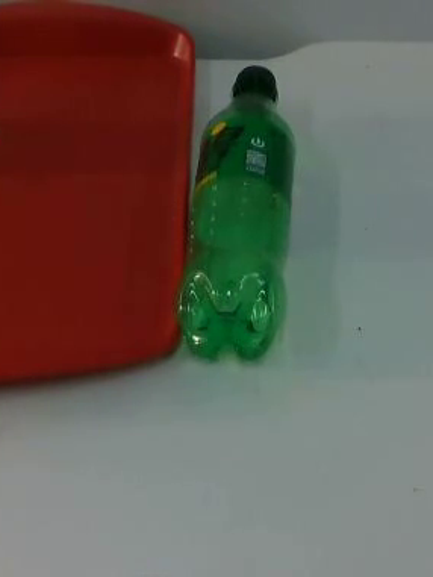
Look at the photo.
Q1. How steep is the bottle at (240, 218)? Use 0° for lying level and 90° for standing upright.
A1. 6 deg

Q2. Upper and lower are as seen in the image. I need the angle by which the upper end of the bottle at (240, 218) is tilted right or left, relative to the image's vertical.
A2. 4 deg right

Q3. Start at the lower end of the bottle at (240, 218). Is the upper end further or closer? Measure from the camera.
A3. further

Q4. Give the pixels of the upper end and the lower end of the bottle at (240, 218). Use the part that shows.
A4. (250, 66) and (230, 359)

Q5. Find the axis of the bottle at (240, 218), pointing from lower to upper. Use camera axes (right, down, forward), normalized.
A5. (0.06, -0.77, 0.64)

